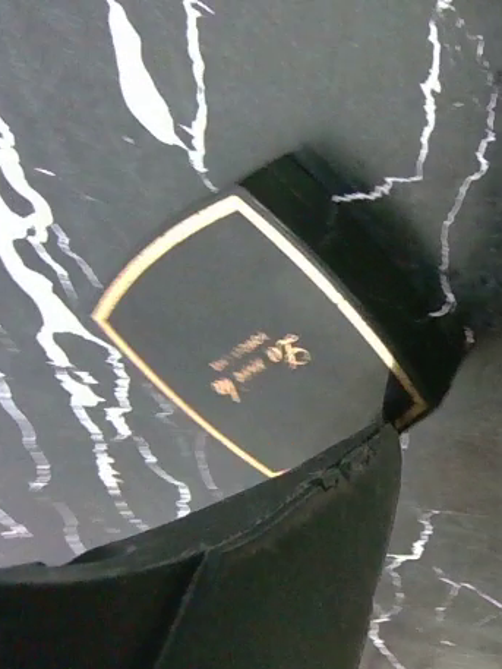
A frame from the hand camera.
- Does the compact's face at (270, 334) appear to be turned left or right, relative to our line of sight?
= left
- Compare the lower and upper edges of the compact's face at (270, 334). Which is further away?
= the lower edge
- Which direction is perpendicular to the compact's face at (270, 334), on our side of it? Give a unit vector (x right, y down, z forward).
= (-0.53, 0.53, -0.67)
